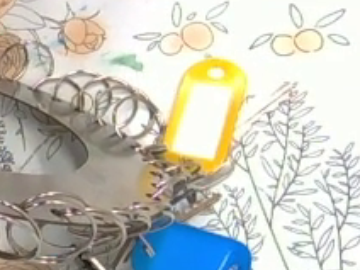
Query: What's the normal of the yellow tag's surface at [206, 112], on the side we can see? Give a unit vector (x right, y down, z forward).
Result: x=0.02, y=-0.38, z=-0.92
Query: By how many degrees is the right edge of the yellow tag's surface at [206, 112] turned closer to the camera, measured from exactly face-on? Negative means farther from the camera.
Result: -3
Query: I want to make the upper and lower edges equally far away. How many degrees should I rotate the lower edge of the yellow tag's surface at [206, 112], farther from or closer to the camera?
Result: turn it 24° farther from the camera
